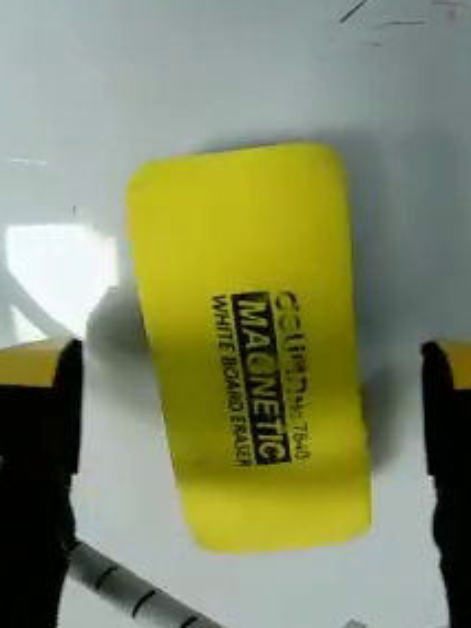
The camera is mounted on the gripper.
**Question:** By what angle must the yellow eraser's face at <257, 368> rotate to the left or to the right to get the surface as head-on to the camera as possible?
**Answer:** turn it right by 2 degrees

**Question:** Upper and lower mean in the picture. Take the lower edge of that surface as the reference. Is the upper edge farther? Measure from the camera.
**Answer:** no

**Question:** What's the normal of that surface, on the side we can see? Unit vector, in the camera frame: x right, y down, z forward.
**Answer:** (-0.07, 0.24, -0.97)

